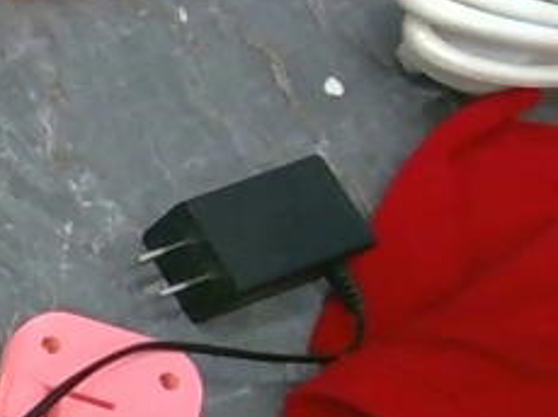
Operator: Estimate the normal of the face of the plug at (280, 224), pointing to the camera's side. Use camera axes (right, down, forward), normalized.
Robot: (0.52, -0.44, -0.73)
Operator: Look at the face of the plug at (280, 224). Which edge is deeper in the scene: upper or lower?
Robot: The upper edge
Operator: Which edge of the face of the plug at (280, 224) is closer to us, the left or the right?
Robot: The left edge
